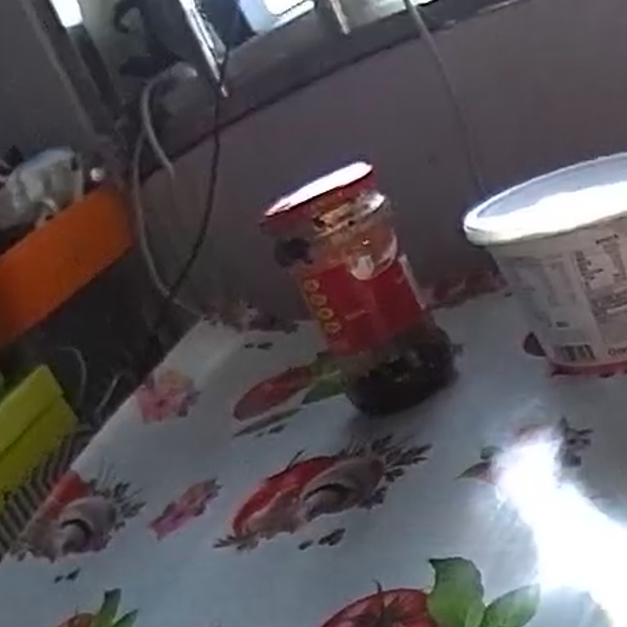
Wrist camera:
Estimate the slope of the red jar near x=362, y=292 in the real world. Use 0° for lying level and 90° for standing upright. 88°
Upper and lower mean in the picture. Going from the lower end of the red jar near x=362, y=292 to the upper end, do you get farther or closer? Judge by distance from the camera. Closer
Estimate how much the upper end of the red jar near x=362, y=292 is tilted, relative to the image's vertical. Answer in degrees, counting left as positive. 24
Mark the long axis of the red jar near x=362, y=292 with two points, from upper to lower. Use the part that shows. x=312, y=180 and x=414, y=405
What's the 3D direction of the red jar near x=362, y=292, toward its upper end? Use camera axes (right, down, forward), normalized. (-0.44, -0.87, -0.22)
